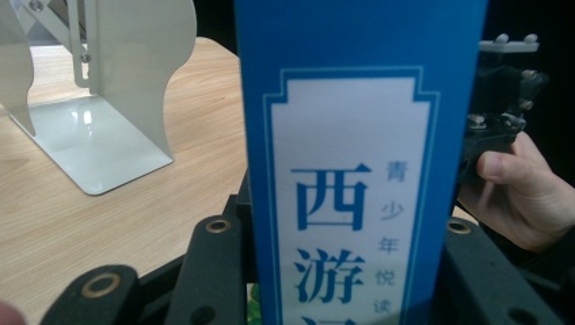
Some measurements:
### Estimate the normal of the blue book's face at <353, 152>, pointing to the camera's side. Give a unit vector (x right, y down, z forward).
(-0.06, 0.40, -0.92)

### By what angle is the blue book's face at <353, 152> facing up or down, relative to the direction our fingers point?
6 degrees down.

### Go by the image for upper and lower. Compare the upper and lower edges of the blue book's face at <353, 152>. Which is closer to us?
Upper.

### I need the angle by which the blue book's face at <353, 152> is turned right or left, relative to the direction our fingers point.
3 degrees left.

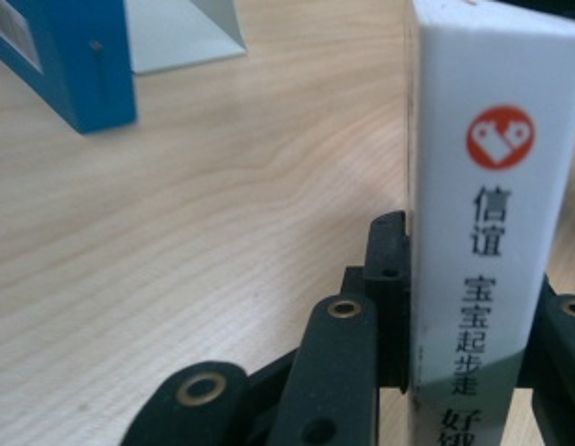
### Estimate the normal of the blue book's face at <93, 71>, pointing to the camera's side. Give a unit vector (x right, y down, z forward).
(0.60, 0.70, -0.38)

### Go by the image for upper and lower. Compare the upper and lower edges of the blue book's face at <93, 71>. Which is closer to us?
Upper.

